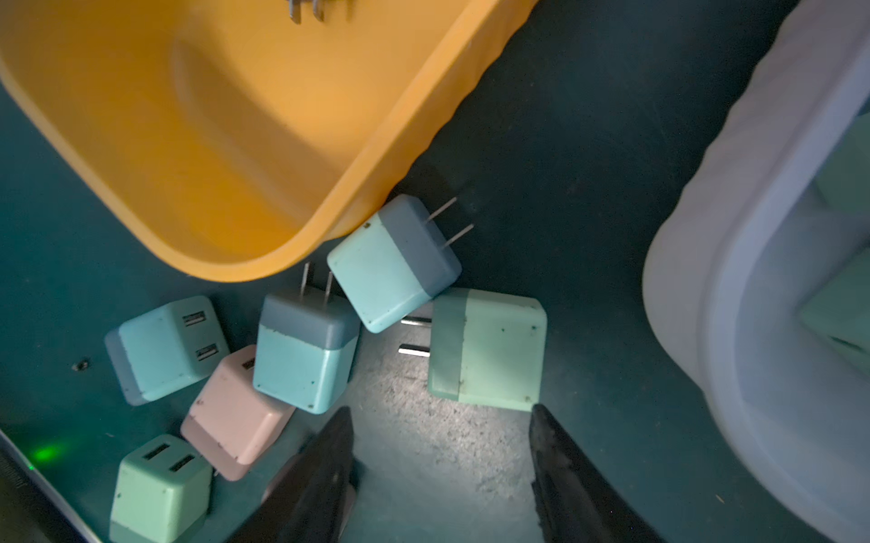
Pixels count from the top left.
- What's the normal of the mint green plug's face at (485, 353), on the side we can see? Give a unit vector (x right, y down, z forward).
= [-0.19, 0.11, -0.98]
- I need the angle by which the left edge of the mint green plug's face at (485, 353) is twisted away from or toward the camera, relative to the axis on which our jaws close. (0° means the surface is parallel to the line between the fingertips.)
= 11° away from the camera
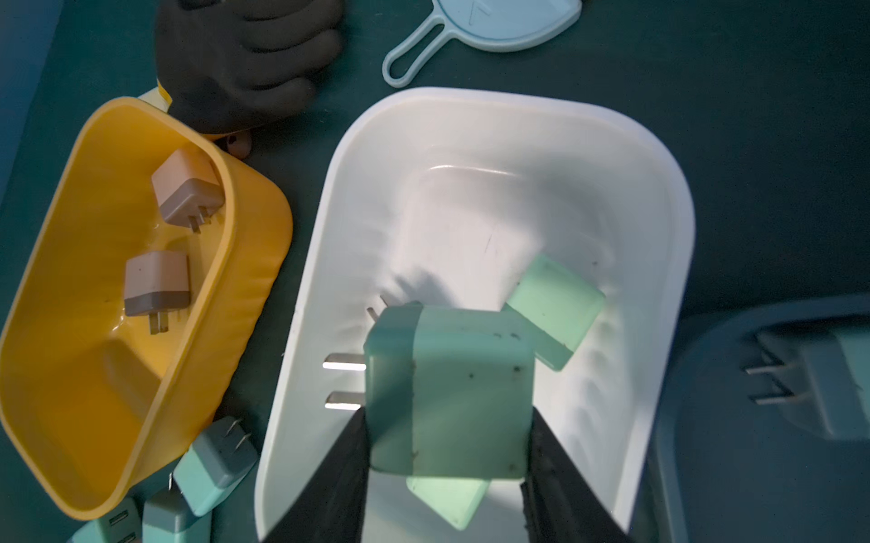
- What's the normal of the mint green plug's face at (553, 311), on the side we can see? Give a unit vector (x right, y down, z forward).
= [-0.23, -0.06, -0.97]
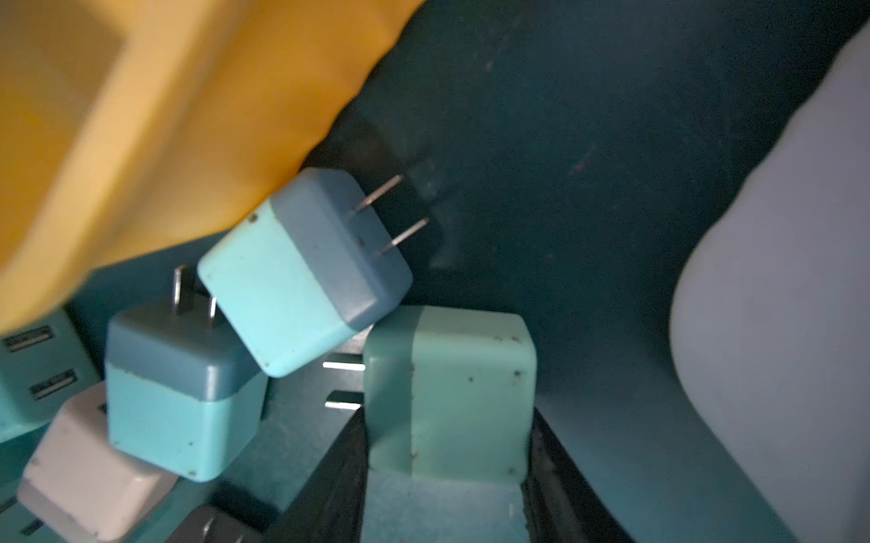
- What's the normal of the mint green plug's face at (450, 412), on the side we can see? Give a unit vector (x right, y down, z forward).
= [-0.08, 0.15, -0.99]
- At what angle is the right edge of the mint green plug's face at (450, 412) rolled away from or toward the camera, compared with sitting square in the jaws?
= 5° toward the camera
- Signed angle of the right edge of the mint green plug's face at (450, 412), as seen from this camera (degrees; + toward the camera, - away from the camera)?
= 3
